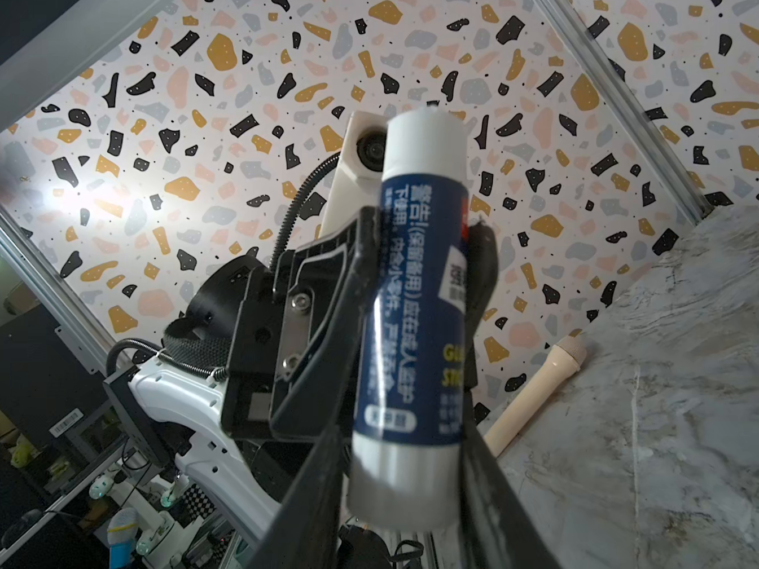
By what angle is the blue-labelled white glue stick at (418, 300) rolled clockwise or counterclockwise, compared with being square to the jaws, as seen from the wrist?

clockwise by 8°

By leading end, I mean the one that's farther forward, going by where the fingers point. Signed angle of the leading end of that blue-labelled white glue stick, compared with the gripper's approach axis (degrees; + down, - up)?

-46

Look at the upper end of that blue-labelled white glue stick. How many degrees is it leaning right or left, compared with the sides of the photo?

right by 4°

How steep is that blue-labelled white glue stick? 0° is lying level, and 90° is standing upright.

42°

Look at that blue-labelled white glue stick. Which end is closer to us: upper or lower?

lower

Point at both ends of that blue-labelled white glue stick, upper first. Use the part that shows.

(431, 108) and (402, 530)

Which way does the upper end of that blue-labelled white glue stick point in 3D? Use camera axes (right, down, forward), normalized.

[0.10, -0.98, 0.16]

